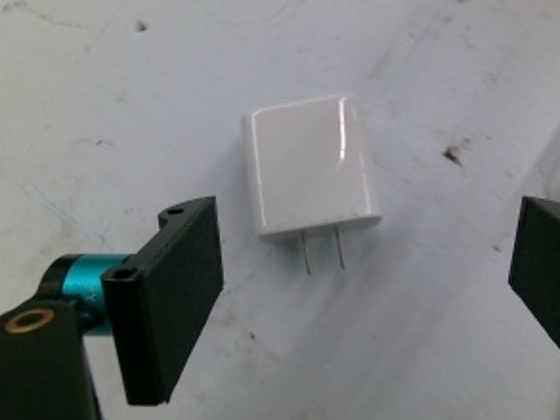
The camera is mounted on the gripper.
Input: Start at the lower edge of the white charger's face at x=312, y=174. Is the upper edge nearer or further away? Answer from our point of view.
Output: further away
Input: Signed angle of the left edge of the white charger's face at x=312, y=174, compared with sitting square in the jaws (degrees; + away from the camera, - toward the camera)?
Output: 3
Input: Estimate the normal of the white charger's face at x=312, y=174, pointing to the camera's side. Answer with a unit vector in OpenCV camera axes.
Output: [-0.16, -0.23, -0.96]
